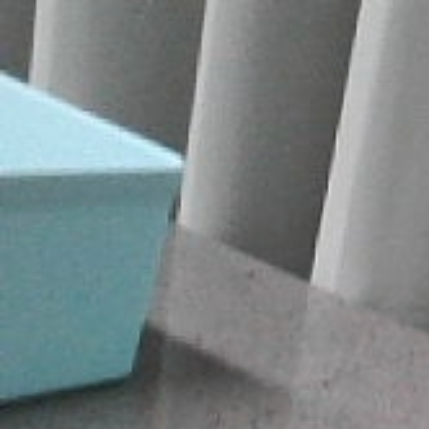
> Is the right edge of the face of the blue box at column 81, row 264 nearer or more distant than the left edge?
more distant
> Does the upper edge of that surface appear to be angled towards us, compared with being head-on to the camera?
yes
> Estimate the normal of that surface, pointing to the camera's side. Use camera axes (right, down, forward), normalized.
x=0.67, y=0.40, z=-0.62
